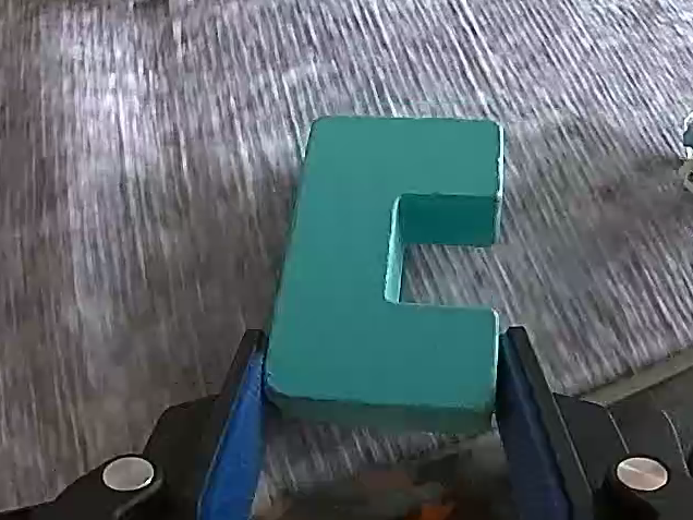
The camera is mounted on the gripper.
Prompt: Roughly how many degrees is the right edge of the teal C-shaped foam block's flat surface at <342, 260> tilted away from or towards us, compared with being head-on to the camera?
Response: Towards us by 7 degrees.

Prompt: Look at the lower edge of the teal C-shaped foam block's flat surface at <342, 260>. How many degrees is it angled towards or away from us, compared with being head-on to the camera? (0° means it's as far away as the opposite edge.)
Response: Towards us by 27 degrees.

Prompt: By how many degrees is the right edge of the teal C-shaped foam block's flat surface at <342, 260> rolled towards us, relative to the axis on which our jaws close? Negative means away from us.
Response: 4

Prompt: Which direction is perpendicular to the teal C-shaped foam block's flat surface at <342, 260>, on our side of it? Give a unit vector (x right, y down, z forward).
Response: (-0.10, -0.46, -0.88)

